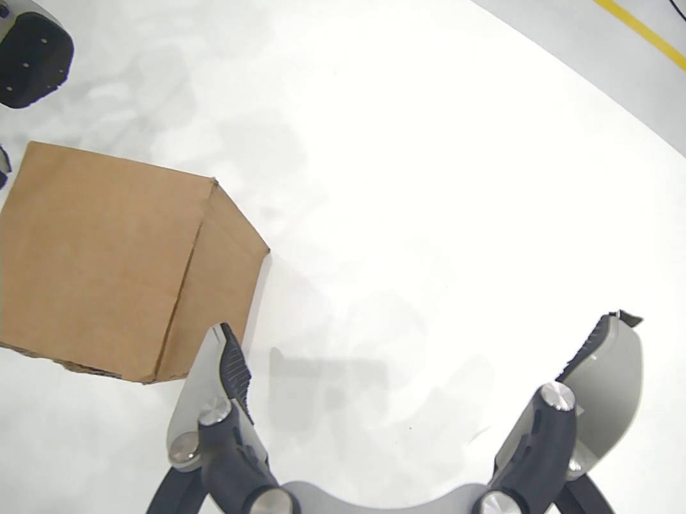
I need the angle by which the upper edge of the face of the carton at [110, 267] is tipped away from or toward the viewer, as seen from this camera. 17 degrees away from the viewer
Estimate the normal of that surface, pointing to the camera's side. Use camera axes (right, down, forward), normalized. [-0.04, -0.29, -0.96]
